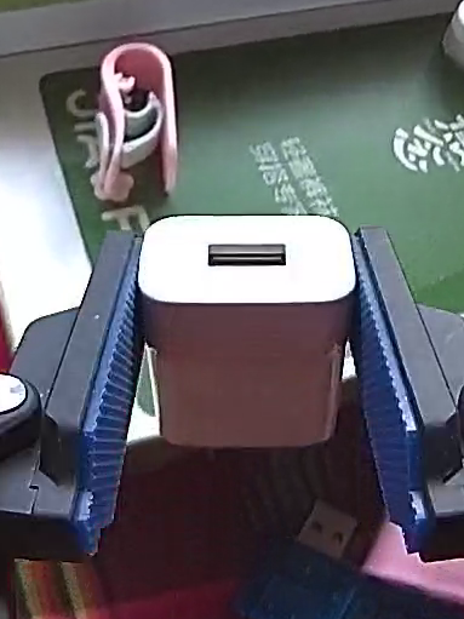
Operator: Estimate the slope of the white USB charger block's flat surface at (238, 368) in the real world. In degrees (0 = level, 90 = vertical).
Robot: 64°
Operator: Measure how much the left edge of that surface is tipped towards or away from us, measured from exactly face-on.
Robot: Away from us by 1°
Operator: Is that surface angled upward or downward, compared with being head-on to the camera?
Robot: Downward
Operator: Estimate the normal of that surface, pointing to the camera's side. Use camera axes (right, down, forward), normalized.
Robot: (-0.02, 0.61, -0.79)
